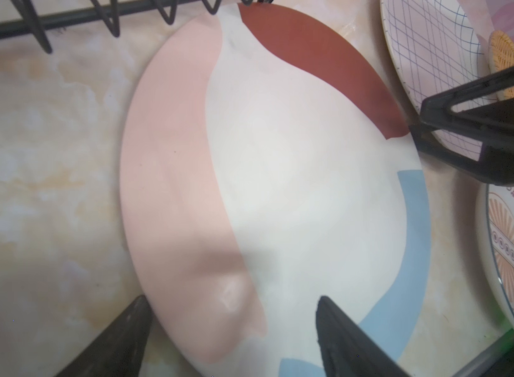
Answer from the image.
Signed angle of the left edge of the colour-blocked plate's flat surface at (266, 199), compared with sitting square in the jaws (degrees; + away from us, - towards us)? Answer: -22
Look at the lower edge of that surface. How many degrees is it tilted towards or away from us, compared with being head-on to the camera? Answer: towards by 9 degrees
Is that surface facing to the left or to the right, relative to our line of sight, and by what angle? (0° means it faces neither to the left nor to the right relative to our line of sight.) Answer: right by 32 degrees
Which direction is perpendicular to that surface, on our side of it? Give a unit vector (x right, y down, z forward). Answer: (0.49, -0.18, -0.86)
